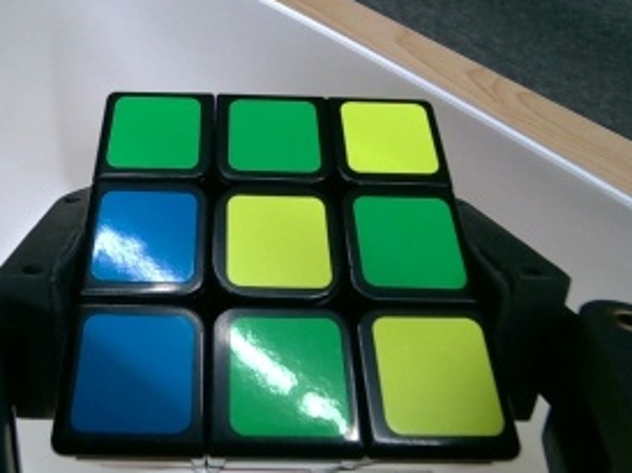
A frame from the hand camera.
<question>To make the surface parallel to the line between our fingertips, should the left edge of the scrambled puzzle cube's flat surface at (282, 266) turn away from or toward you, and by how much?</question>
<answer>Turn it 2 degrees toward me</answer>
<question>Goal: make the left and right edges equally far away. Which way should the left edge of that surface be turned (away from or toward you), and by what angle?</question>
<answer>Turn it 6 degrees away from me</answer>
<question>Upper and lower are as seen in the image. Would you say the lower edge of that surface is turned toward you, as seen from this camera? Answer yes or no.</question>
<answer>Yes</answer>
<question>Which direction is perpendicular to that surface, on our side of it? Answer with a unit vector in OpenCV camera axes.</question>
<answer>[0.15, -0.48, -0.86]</answer>
